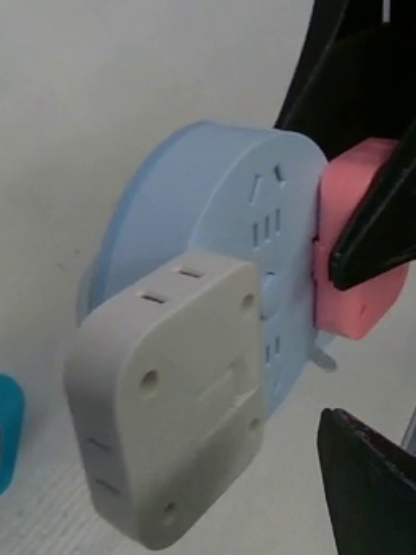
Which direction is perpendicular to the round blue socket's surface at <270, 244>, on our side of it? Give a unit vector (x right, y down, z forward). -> (0.80, 0.22, -0.56)
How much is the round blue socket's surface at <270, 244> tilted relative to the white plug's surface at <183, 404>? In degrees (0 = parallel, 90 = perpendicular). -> 0°
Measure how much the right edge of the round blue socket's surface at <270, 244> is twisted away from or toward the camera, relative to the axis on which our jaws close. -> away by 51°
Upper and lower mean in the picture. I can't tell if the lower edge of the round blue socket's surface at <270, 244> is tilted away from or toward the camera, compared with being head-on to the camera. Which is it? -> away
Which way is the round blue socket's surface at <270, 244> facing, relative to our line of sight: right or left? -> right
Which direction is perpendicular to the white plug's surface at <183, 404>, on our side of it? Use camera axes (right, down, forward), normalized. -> (0.80, 0.22, -0.56)
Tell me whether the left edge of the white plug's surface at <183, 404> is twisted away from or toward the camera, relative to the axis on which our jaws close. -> toward
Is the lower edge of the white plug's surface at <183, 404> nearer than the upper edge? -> no
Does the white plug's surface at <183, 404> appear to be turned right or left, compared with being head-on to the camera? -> right
